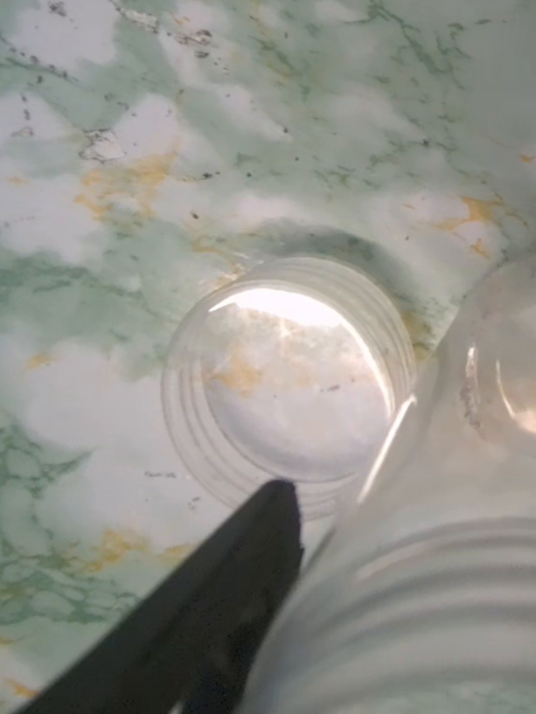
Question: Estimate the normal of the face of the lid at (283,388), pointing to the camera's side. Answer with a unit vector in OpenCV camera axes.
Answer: (-0.43, 0.37, -0.83)

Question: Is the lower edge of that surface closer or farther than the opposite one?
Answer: Farther.

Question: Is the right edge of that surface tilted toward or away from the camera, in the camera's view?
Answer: Toward.

